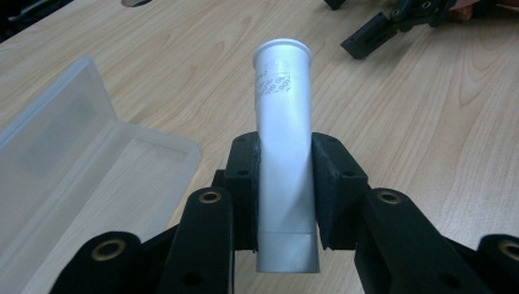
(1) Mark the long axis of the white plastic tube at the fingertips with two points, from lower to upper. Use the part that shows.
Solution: column 287, row 272 and column 283, row 39
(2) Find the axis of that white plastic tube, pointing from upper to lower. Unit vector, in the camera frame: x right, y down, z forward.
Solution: (-0.01, 0.96, -0.29)
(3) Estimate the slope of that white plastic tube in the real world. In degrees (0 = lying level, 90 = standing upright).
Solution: 16 degrees
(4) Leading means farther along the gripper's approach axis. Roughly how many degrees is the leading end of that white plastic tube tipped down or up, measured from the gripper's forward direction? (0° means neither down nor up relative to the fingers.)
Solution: up by 55 degrees
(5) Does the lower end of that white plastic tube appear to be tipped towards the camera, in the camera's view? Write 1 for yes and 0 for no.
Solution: 1
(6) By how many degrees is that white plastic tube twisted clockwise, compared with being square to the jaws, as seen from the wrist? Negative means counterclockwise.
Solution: 0
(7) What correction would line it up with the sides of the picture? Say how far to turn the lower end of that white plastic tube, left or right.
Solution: turn it left by 1 degree
